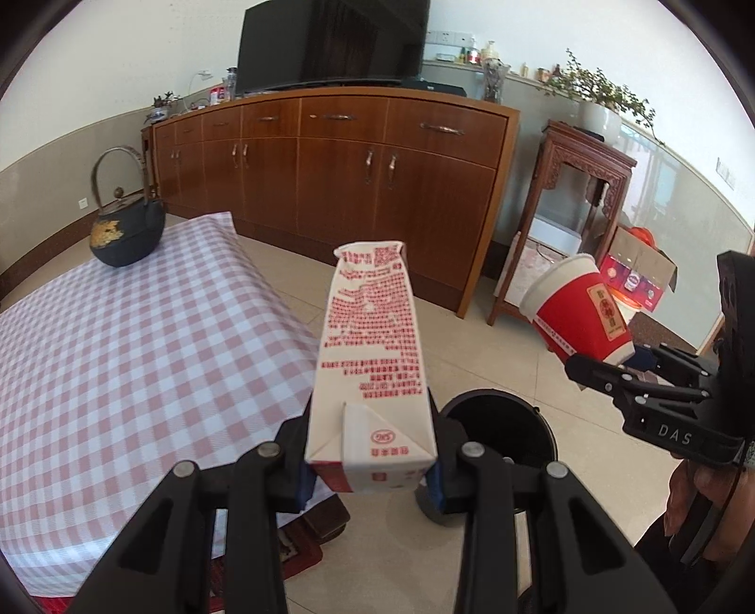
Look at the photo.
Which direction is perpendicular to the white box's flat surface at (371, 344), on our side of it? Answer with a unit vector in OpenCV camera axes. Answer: (0.02, -0.75, -0.66)
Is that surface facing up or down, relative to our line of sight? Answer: up
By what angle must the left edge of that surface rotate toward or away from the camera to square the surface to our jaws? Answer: turn it 1 degree toward the camera
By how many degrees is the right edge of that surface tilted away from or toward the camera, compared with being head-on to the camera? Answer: 1 degree away
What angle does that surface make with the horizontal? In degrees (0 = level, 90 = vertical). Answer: 6 degrees
